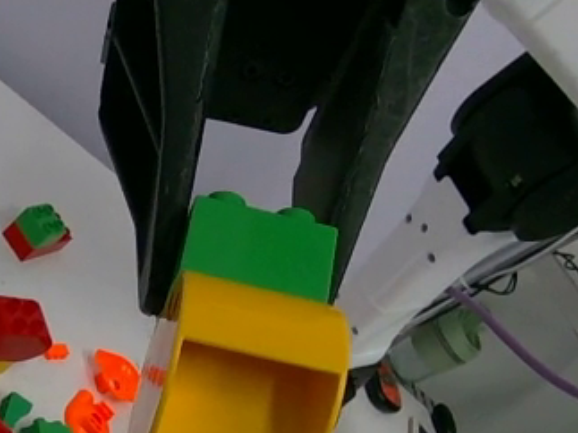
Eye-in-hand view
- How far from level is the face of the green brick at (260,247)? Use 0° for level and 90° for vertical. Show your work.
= Normal (right, down, forward): x=0.31, y=-0.37, z=-0.87
Up: x=0.77, y=-0.56, z=-0.30
Result: 45 degrees
